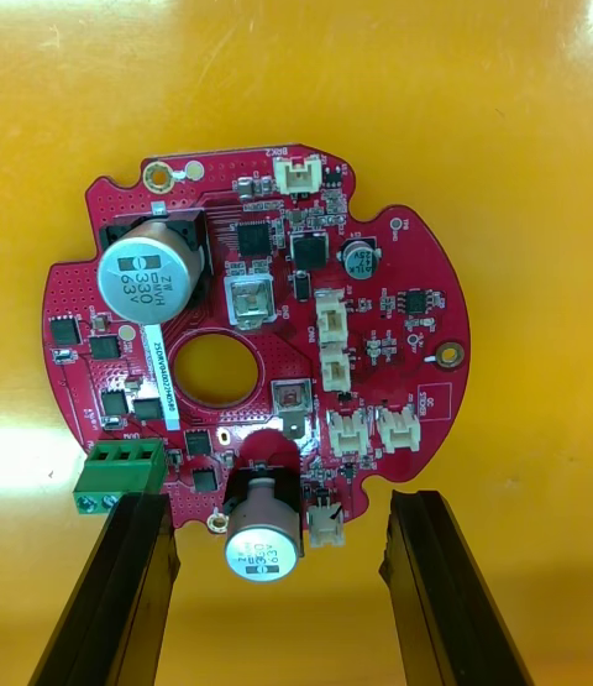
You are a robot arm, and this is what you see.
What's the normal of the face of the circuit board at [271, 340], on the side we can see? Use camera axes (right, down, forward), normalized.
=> (0.01, 0.45, -0.89)
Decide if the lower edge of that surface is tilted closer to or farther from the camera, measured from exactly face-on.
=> farther
